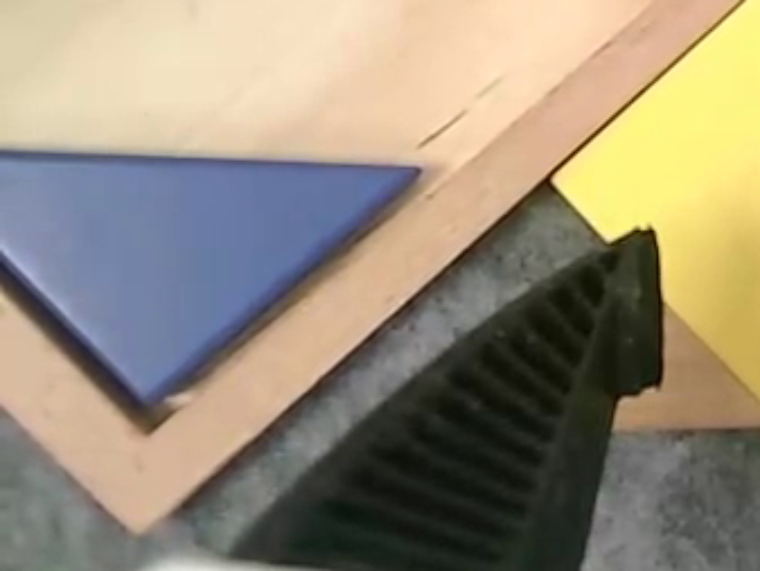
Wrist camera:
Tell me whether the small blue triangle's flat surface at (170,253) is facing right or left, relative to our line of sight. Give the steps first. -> Normal (right, down, forward): [-0.07, 0.03, -1.00]
Result: Left
